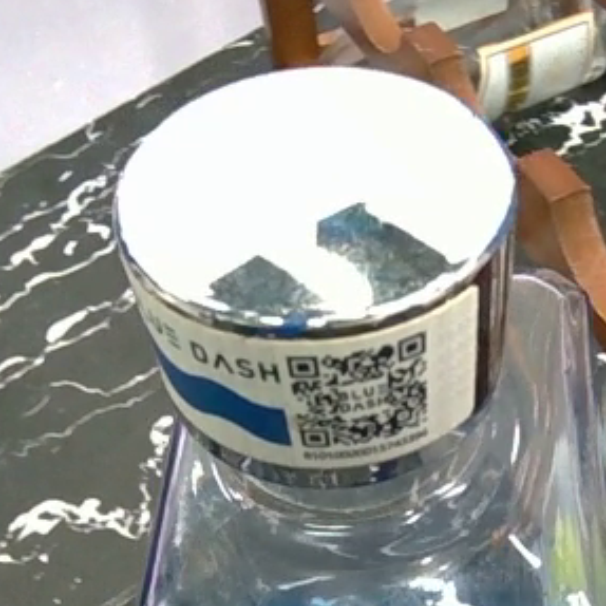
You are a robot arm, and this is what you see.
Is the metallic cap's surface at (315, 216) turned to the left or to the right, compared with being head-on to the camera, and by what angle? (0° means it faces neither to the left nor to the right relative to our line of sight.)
8° left.
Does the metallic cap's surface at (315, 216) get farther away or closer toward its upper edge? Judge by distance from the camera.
Farther away.
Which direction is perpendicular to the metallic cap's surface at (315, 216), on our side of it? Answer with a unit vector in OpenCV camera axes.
x=-0.11, y=-0.66, z=-0.75
